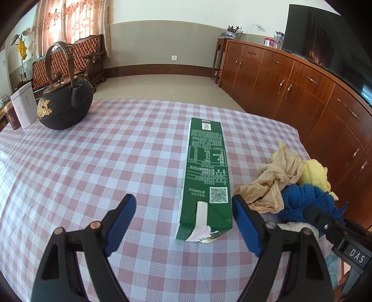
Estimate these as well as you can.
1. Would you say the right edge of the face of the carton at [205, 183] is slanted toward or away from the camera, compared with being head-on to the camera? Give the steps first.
Normal (right, down, forward): x=0.10, y=-0.70, z=-0.71
Result: Away.
